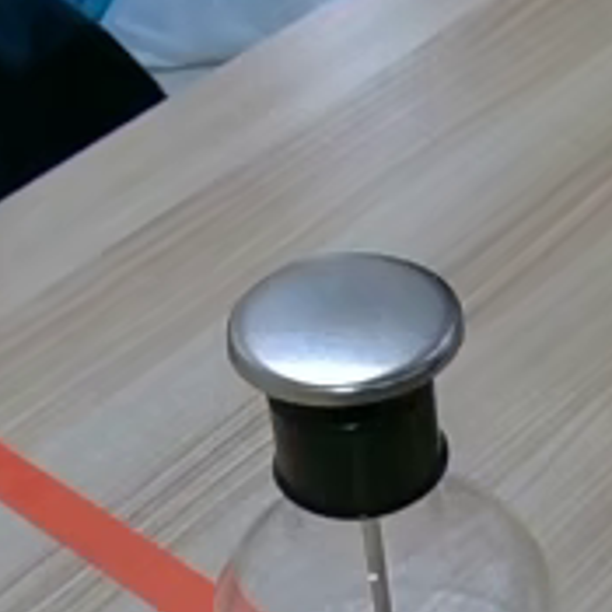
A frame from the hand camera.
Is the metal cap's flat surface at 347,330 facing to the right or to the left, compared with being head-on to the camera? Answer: to the left
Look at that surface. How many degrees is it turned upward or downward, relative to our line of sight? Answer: 53° upward
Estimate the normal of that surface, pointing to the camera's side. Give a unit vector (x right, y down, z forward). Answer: [-0.14, -0.80, -0.58]
